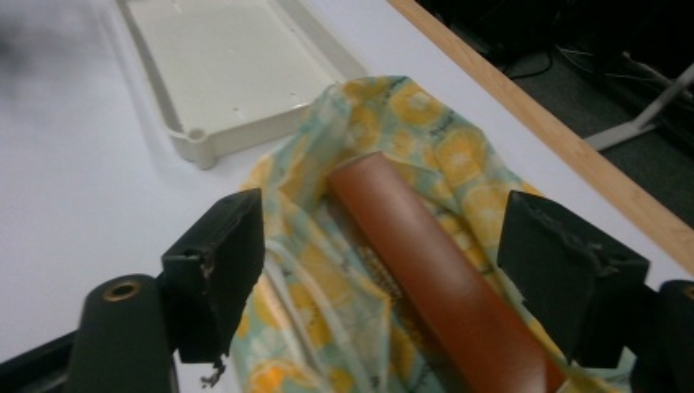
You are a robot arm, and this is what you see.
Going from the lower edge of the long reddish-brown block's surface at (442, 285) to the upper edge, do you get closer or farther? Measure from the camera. Farther.
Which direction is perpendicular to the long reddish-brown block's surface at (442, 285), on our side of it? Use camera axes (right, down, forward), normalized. x=0.06, y=-0.55, z=-0.83
